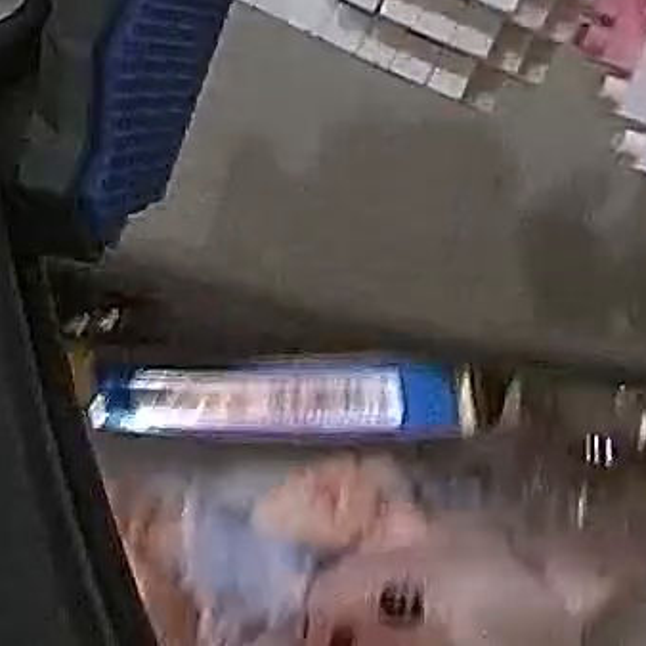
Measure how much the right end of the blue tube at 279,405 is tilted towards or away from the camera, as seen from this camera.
22° towards

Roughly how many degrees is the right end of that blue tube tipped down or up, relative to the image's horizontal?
1° up

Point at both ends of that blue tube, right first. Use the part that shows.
470,394 and 88,400

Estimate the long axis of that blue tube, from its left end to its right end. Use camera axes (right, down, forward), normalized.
x=0.94, y=-0.09, z=-0.33

